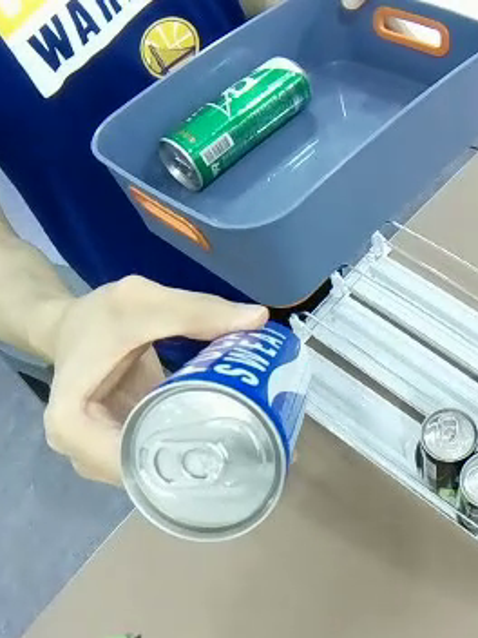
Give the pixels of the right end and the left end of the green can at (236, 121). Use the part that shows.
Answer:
(304, 72) and (170, 173)
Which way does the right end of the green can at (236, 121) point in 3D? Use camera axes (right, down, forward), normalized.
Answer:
(0.71, -0.67, 0.23)
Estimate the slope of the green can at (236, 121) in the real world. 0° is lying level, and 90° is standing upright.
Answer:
3°.
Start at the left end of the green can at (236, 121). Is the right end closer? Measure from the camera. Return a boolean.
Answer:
False
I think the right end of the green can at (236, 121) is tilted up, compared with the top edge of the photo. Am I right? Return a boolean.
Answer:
True
